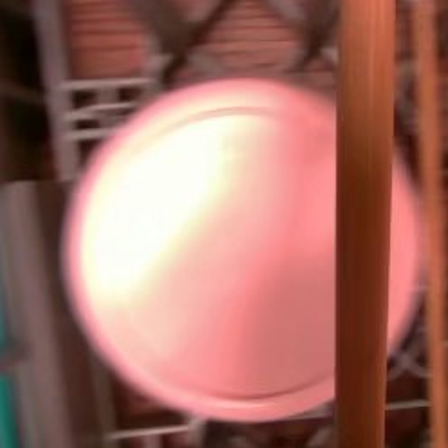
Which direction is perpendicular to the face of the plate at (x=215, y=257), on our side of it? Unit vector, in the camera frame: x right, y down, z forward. [-0.11, 0.08, -0.99]
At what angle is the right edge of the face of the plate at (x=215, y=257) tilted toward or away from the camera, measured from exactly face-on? toward by 7°
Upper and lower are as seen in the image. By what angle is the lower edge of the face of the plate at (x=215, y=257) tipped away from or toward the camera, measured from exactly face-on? away by 8°
